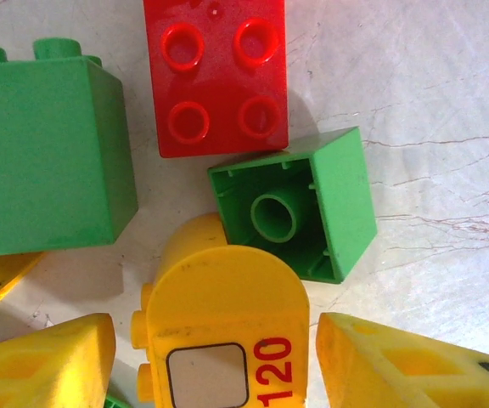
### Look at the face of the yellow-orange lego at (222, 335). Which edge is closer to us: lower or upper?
upper

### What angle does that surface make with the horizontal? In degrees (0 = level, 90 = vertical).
5°

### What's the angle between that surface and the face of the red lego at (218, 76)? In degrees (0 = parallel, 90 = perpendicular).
6°

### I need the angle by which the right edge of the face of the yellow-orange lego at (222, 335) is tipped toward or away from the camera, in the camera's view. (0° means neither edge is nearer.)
away by 5°

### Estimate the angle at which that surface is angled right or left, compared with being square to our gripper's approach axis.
right by 3°

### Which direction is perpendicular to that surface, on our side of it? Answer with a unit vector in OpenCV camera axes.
[0.15, 0.13, -0.98]

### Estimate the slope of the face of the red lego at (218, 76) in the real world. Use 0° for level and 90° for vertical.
2°

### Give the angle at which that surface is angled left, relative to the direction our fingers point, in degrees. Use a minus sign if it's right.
-5

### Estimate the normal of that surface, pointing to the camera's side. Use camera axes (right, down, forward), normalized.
[0.18, 0.22, -0.96]

